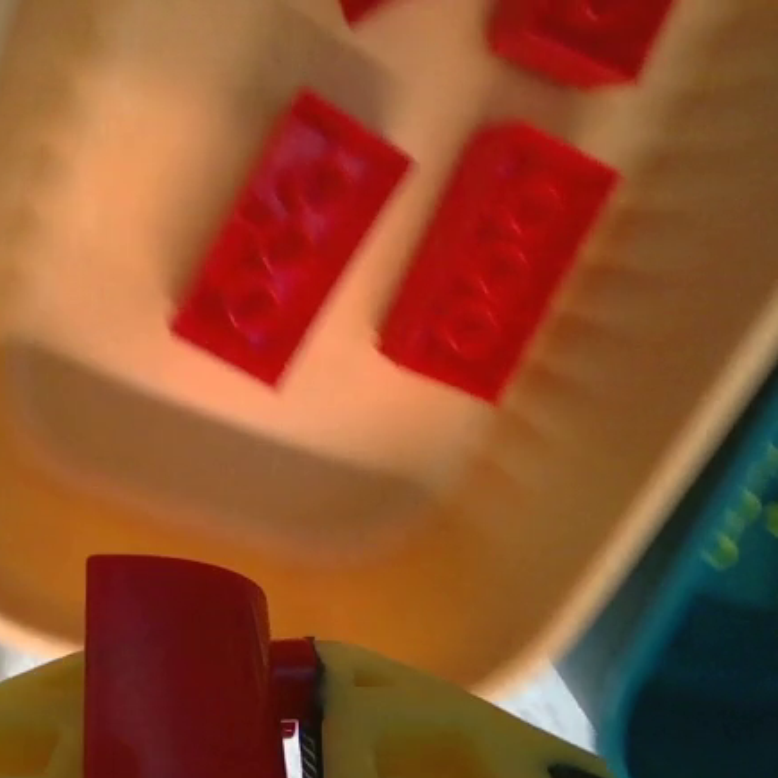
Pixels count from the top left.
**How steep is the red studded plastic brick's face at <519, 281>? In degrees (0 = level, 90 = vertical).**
2°

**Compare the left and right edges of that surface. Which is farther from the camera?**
right

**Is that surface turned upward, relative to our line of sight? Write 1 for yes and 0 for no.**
0

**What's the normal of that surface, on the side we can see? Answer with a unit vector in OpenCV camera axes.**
(0.26, 0.29, -0.92)

